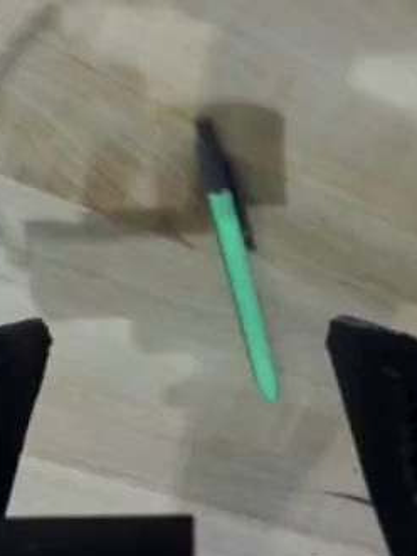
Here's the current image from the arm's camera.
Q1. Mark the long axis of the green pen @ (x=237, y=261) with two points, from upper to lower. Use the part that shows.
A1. (x=204, y=119) and (x=270, y=401)

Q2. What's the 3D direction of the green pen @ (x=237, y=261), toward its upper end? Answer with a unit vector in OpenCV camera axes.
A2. x=-0.23, y=-0.90, z=-0.36

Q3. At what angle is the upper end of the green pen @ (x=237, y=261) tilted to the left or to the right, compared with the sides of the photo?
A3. Left by 13 degrees

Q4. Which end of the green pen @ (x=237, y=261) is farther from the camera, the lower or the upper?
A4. Lower

